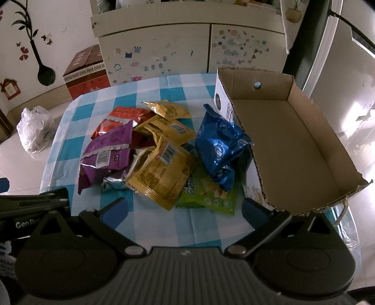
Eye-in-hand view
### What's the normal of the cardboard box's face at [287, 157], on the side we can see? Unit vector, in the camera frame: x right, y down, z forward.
(-0.02, -0.57, -0.82)

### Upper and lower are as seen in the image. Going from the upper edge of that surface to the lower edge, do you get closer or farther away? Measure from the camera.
closer

